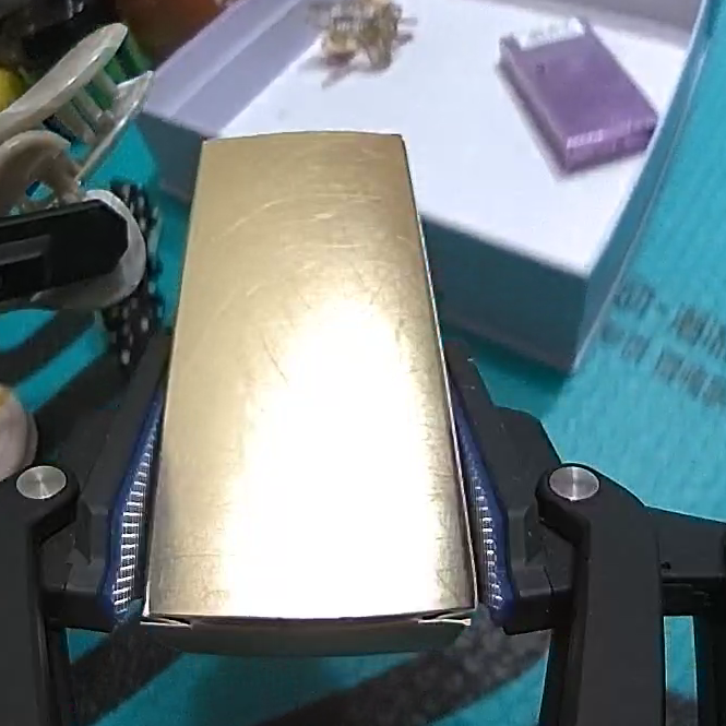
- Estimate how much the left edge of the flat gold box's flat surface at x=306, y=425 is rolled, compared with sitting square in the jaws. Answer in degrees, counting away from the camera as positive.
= 4
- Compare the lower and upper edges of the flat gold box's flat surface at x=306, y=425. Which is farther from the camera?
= upper
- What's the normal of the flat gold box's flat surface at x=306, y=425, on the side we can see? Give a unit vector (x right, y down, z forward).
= (-0.01, -0.54, -0.84)
